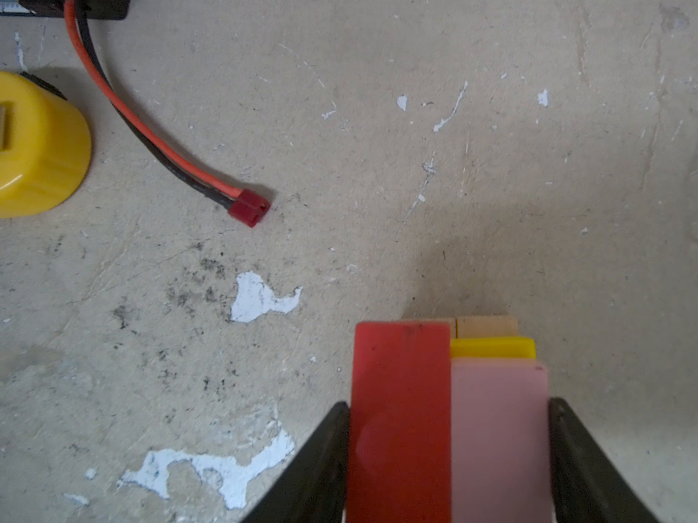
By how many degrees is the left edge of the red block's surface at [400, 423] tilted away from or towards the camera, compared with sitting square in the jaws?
Towards by 2 deg.
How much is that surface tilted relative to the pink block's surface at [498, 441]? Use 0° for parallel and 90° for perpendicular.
2 deg.
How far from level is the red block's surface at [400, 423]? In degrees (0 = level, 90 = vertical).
5 deg.
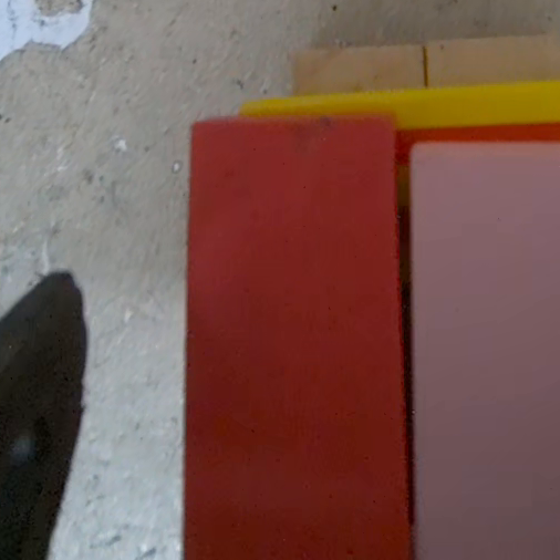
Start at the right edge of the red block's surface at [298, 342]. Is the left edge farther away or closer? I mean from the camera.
Farther away.
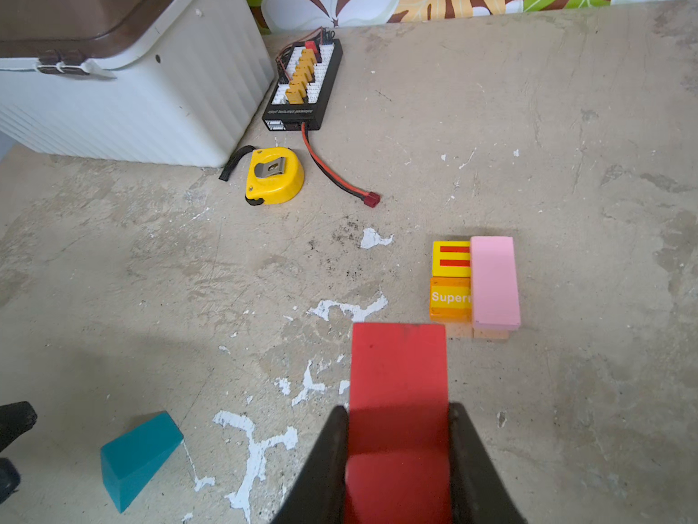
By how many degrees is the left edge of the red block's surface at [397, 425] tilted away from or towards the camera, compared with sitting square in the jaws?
Away by 2 deg.
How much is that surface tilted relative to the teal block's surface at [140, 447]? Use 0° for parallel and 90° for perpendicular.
46 deg.
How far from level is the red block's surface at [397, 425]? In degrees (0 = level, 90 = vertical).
9 deg.
